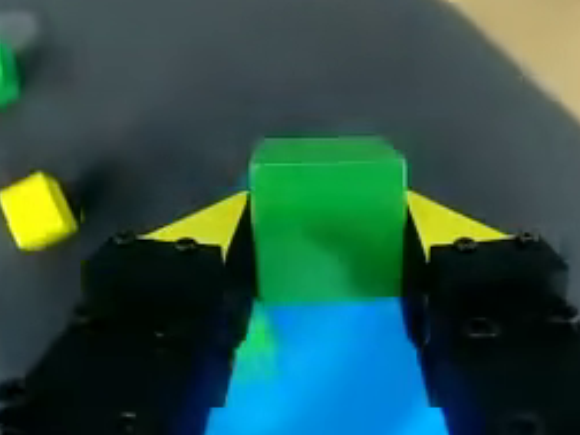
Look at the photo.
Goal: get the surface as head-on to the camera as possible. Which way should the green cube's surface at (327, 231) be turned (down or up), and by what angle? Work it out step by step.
Normal (right, down, forward): x=-0.07, y=0.28, z=-0.96
Result: turn it up by 18°
